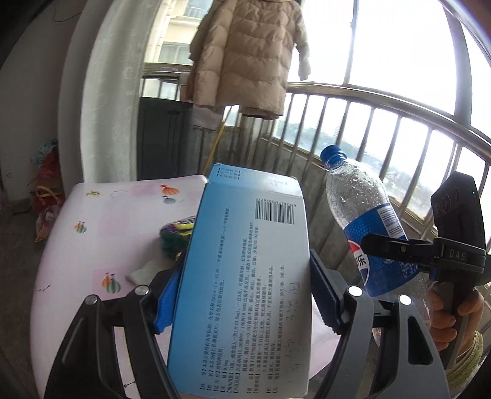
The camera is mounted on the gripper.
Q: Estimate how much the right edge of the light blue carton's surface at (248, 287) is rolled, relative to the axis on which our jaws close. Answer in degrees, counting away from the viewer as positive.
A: 7
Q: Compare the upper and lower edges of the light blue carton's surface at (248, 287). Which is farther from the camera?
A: Upper
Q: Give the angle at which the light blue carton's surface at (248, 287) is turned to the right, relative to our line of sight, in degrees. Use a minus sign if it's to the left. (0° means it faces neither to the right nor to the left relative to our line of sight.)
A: 8
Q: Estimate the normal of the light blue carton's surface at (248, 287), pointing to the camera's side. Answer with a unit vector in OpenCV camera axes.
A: (0.13, -0.65, -0.75)
